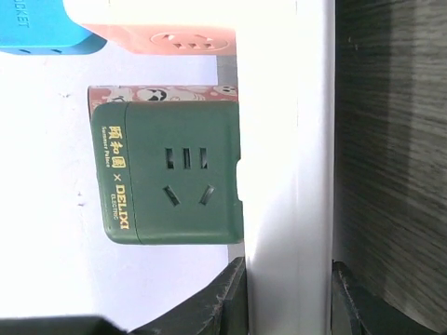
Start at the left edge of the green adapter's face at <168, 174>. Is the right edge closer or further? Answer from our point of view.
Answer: closer
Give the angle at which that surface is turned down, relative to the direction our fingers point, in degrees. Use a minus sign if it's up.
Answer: -36
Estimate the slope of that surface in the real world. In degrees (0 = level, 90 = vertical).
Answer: 64°
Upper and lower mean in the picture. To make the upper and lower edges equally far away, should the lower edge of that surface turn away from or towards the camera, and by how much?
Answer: turn it 7° towards the camera
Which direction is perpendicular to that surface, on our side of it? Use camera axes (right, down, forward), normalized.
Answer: x=-0.25, y=0.09, z=-0.96
